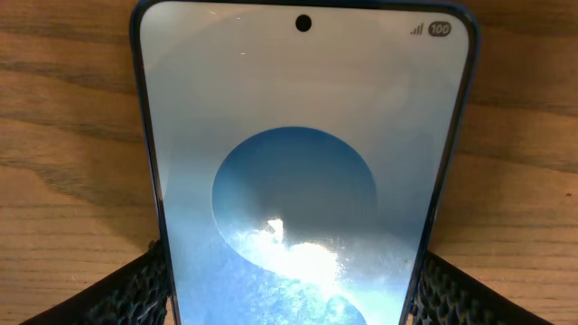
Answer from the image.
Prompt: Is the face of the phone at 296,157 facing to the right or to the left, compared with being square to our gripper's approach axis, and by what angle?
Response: to the left by 1°

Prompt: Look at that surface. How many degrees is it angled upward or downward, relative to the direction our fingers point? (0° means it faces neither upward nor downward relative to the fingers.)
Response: upward by 5°

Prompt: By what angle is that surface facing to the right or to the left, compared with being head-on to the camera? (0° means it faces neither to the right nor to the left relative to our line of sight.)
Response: 0°

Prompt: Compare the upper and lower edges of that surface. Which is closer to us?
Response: the upper edge

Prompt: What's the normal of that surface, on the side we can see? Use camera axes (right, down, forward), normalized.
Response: x=-0.02, y=0.36, z=-0.93

